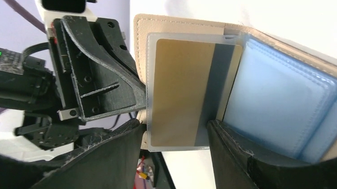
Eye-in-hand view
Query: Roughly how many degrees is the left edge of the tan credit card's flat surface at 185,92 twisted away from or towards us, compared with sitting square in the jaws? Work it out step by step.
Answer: Normal (right, down, forward): (0.06, 0.45, -0.89)
Line between the fingertips: (1.00, 0.01, -0.04)
Result: towards us by 6°
